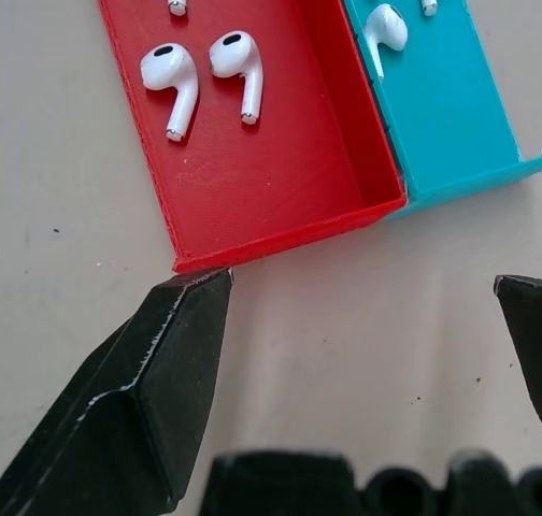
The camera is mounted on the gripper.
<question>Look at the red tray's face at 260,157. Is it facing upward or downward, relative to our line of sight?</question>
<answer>upward</answer>
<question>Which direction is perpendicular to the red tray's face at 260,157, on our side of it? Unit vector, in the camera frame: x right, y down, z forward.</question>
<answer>(0.11, -0.15, -0.98)</answer>
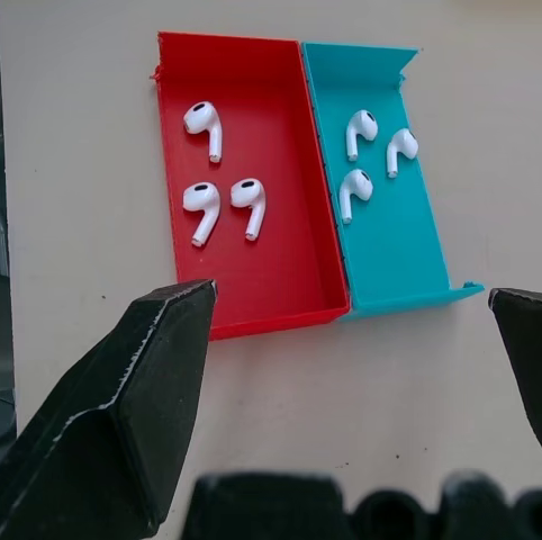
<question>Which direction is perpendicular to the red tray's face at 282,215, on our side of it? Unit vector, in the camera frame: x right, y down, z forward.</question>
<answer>(0.15, -0.29, -0.95)</answer>
